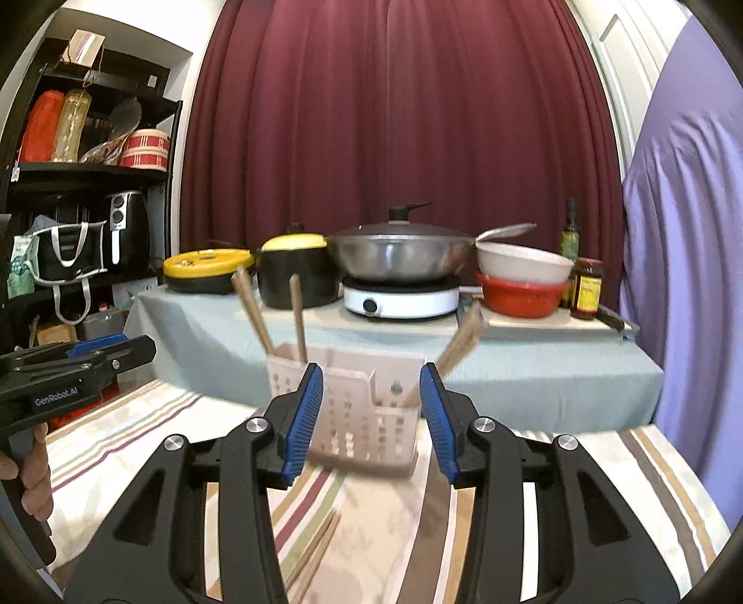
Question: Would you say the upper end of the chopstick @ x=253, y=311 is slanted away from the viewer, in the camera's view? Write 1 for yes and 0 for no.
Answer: 0

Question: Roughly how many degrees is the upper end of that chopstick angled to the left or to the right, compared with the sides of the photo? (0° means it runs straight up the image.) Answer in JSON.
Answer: {"direction": "left", "degrees": 22}

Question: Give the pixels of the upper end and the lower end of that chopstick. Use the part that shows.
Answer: x=236, y=268 and x=272, y=354

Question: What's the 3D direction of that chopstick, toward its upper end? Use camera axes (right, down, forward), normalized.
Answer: x=-0.22, y=-0.88, z=-0.42

